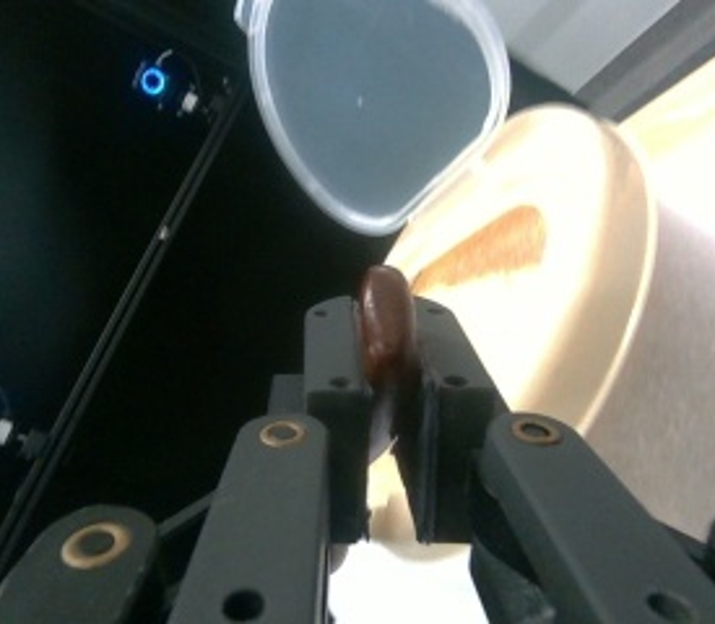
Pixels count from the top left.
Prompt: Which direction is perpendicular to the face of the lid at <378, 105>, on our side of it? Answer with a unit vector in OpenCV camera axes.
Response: [-0.62, 0.65, -0.44]

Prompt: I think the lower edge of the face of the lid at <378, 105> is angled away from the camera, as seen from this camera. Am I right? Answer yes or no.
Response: yes

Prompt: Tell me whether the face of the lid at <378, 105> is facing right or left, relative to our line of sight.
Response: left

